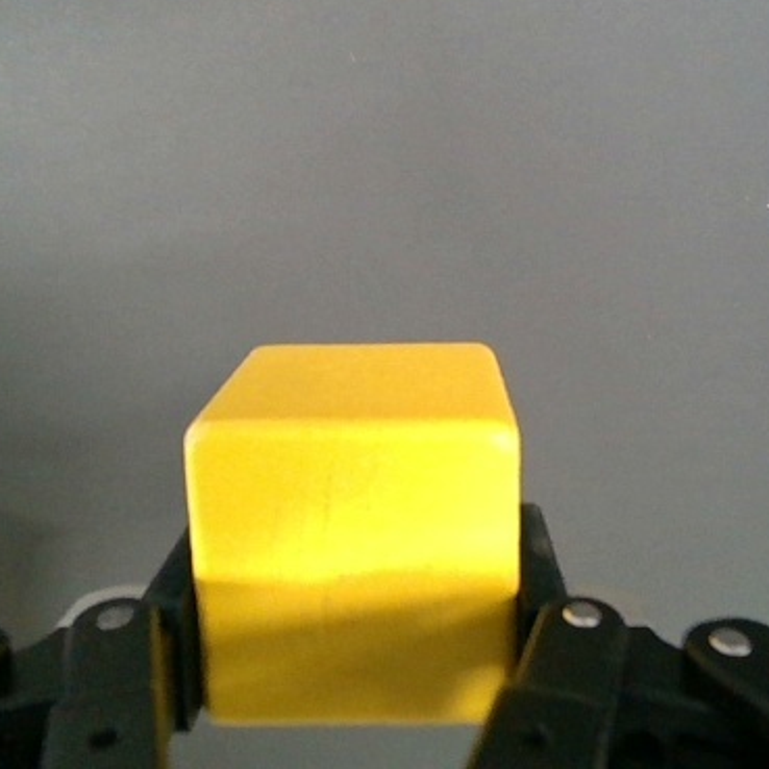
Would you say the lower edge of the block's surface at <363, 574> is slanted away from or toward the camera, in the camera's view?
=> away from the camera
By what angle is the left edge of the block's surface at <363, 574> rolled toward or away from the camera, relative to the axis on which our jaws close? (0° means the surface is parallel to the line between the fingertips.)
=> away from the camera by 4 degrees
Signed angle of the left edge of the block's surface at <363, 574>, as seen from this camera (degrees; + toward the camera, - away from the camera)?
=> -6
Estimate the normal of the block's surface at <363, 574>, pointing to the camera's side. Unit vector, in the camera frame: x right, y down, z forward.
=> (-0.08, 0.24, -0.97)
